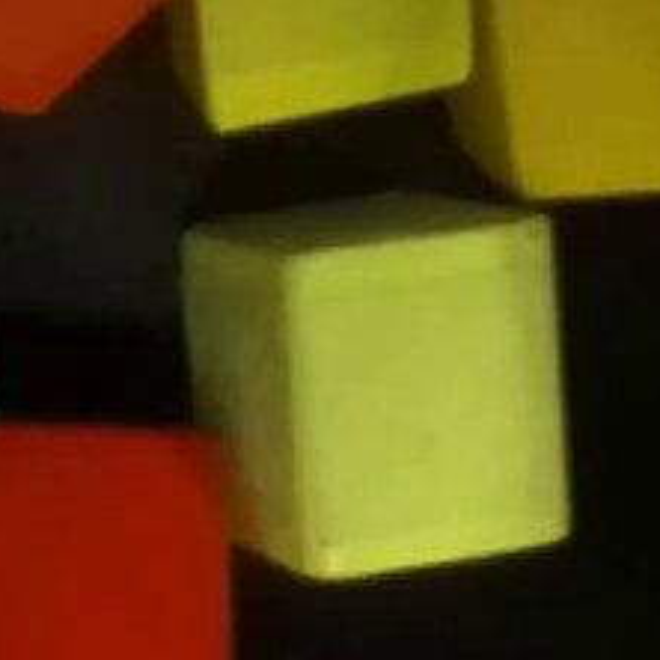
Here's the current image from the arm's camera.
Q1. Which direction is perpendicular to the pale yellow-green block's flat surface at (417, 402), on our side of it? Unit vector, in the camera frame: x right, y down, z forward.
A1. (0.25, 0.24, -0.94)

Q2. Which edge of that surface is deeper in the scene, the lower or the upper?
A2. Lower

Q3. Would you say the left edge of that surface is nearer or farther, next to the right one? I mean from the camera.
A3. Nearer

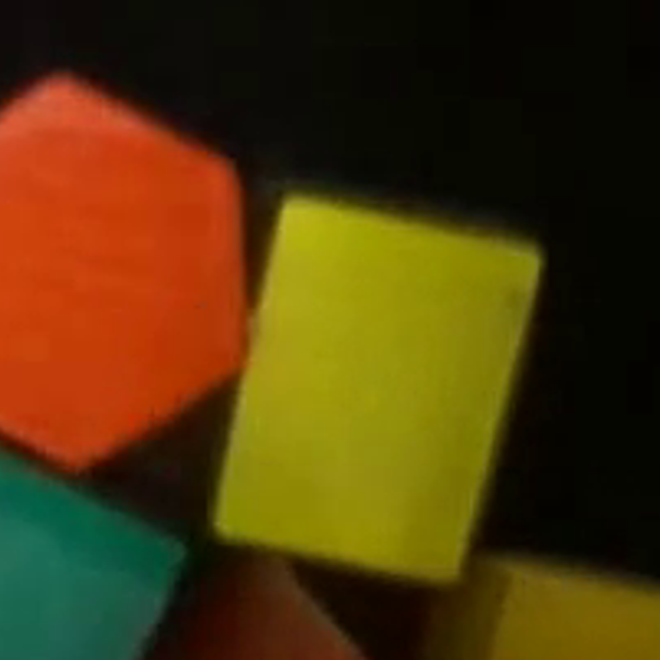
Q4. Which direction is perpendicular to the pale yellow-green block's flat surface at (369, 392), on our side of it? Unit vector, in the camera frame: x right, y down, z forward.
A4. (0.06, 0.09, -0.99)

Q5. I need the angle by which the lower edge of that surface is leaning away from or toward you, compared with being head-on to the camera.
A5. 6 degrees away

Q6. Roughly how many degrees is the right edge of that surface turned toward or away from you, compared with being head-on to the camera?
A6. 4 degrees away

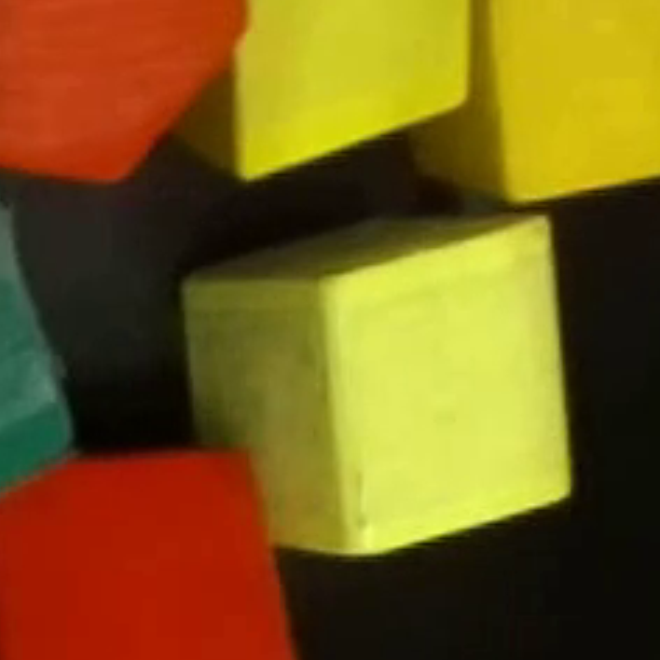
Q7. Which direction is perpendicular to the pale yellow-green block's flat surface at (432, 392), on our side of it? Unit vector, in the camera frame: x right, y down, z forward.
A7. (0.48, 0.15, -0.87)

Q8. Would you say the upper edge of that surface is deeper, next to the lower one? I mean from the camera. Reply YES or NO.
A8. NO

